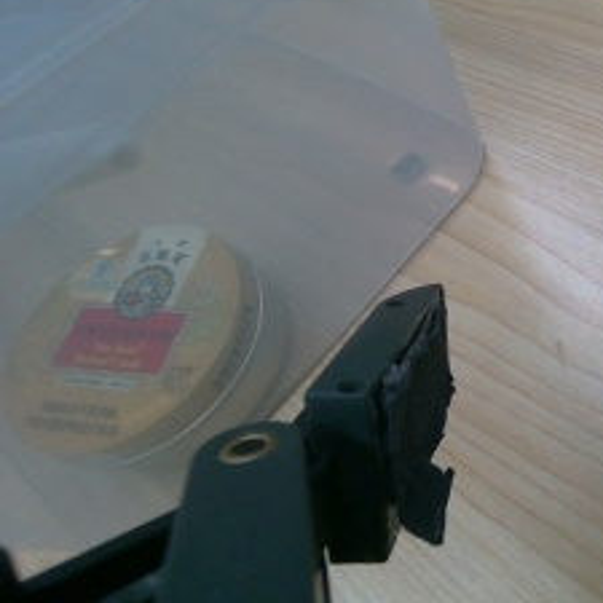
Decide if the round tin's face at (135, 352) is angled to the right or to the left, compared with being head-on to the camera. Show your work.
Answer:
Normal (right, down, forward): (0.57, 0.49, -0.66)
Result: to the right
